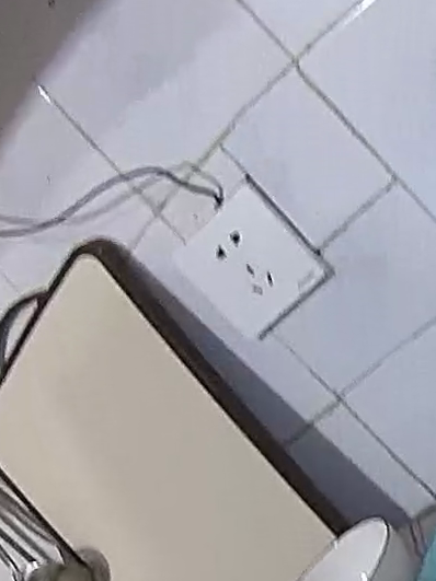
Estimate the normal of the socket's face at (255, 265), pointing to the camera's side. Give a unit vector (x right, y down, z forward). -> (-0.42, 0.41, -0.81)
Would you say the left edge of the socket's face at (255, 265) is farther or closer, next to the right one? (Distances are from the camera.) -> farther
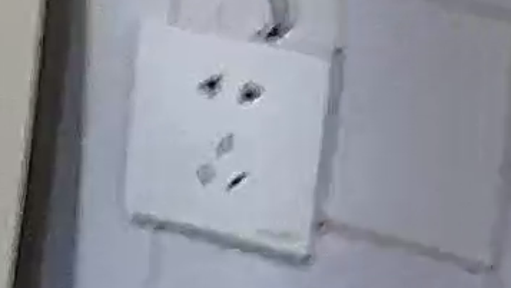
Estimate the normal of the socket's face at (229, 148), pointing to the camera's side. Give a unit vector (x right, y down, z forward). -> (-0.20, -0.01, -0.98)
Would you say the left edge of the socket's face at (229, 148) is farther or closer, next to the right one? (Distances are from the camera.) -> farther
